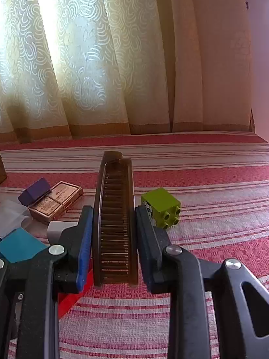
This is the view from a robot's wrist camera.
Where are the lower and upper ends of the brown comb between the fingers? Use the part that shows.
x=114, y=286 and x=115, y=151
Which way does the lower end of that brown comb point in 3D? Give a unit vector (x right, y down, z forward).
(0.06, 0.80, -0.60)
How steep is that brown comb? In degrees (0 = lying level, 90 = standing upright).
21 degrees
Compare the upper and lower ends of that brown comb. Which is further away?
the upper end
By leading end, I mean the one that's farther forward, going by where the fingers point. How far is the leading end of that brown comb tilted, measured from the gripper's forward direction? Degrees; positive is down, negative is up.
-32
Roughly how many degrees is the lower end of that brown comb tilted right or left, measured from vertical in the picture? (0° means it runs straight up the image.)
0 degrees
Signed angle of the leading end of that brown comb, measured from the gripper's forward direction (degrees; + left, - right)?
-1
